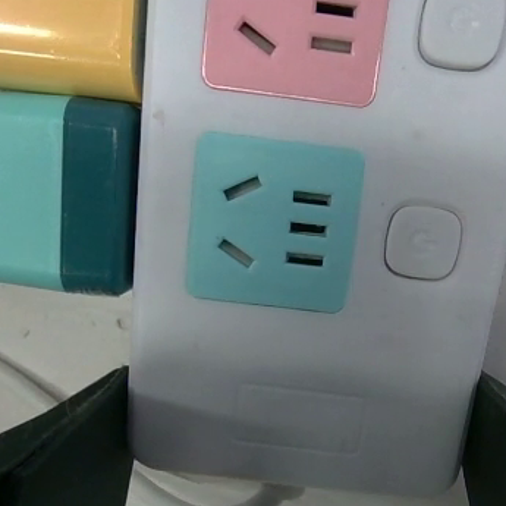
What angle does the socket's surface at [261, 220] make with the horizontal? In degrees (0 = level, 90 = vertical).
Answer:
13°
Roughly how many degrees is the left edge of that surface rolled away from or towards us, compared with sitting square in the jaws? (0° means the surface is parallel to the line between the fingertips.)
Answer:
Away from us by 2°
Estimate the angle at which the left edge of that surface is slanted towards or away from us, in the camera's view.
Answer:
Away from us by 6°
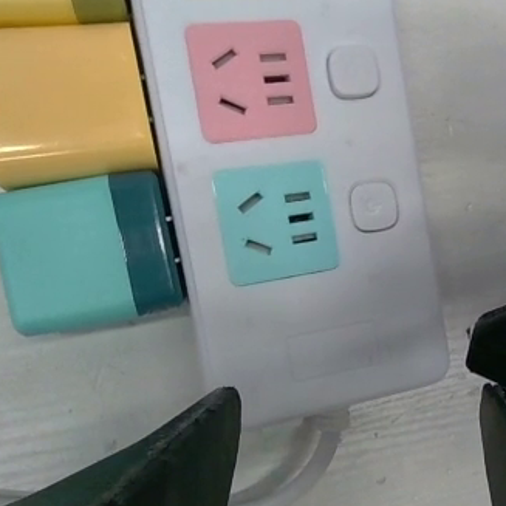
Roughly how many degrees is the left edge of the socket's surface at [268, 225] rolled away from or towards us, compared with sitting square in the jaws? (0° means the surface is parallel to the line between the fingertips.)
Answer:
Towards us by 20°
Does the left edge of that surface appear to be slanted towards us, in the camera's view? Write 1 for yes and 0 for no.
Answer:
1
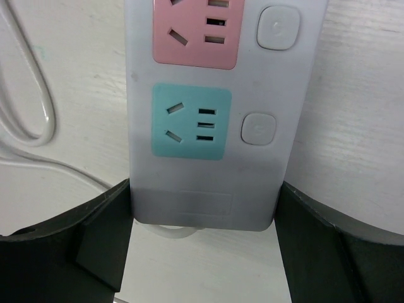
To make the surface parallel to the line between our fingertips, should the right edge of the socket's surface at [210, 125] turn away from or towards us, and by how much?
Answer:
Turn it away from us by 2°
